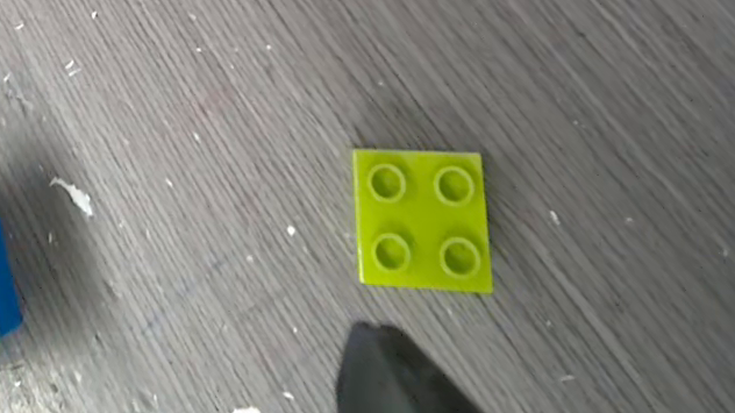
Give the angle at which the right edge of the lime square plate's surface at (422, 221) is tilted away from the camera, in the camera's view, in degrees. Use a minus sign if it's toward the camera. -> 5
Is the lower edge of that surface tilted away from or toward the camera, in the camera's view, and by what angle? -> 2° away
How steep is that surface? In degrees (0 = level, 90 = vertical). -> 2°
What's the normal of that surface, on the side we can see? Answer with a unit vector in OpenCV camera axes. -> (0.03, 0.02, -1.00)
